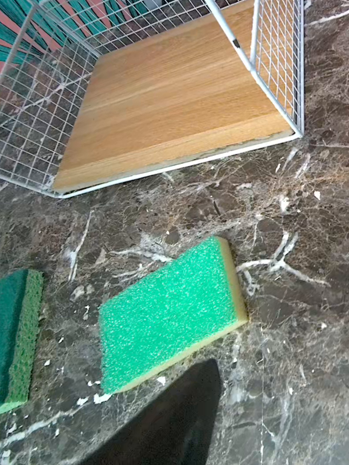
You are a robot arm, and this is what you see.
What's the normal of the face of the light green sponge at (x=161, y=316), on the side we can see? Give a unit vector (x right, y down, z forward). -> (-0.69, -0.28, -0.66)
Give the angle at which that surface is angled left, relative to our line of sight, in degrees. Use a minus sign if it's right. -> 46
